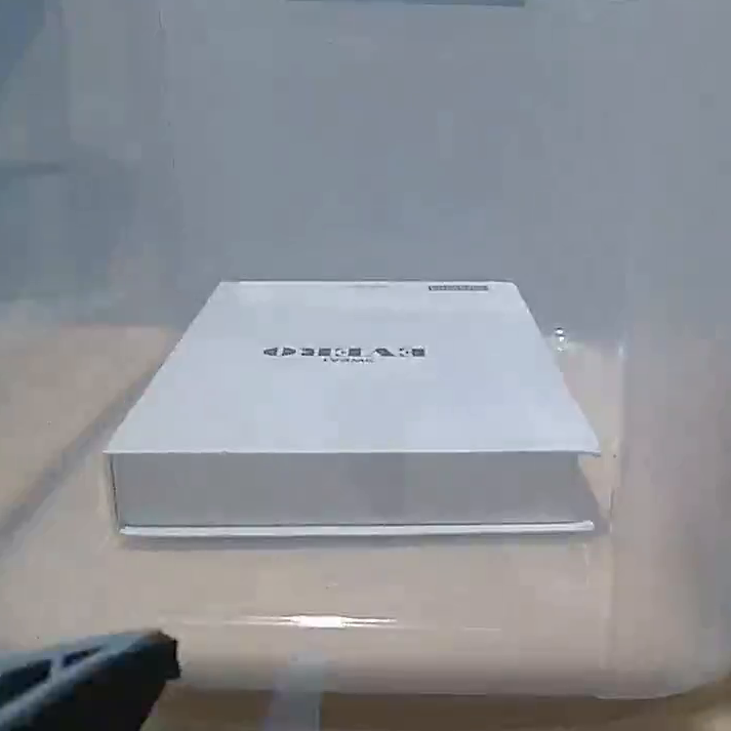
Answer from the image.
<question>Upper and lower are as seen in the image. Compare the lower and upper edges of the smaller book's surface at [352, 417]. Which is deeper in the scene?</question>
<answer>Lower</answer>
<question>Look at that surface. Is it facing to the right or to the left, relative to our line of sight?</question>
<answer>Left</answer>
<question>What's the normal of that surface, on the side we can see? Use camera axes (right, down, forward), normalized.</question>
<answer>[-0.12, 0.37, -0.92]</answer>
